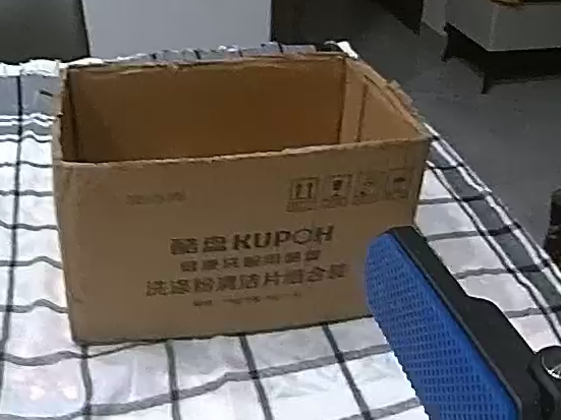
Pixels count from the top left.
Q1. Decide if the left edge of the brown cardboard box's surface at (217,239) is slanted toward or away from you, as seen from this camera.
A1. toward me

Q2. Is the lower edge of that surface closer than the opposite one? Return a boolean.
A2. false

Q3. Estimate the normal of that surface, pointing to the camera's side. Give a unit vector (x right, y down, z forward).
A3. x=0.24, y=0.59, z=-0.77

